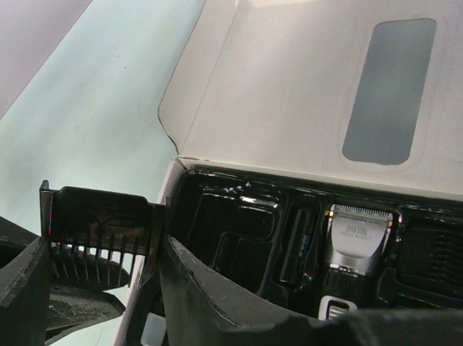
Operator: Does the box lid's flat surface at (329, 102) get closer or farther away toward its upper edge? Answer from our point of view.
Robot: farther away
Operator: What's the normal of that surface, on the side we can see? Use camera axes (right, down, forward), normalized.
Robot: [-0.19, -0.48, -0.86]
